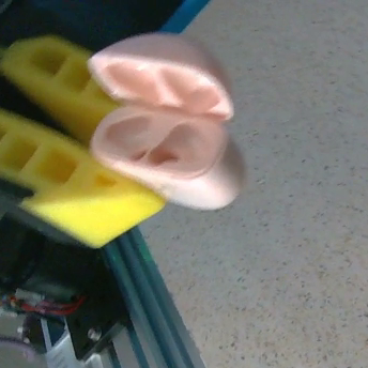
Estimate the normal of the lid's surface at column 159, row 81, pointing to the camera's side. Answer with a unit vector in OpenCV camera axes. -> (-0.50, 0.77, -0.40)
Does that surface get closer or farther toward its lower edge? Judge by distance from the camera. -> farther
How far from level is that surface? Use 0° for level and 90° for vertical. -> 78°
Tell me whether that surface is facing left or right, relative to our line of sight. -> left
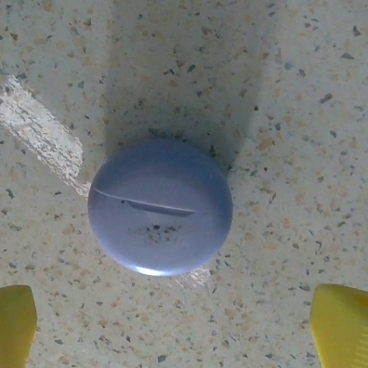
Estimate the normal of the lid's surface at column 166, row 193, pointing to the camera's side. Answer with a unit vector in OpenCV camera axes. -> (0.03, 0.27, -0.96)
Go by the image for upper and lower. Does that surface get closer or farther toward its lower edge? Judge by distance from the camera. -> farther
